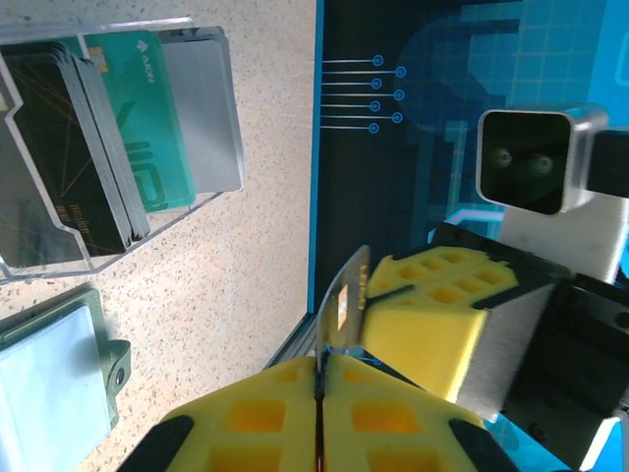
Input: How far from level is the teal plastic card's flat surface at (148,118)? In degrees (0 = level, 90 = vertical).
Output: 56 degrees
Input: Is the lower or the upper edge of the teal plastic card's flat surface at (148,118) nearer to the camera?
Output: upper
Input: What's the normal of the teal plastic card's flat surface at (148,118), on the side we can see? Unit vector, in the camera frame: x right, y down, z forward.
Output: x=0.31, y=0.47, z=-0.83
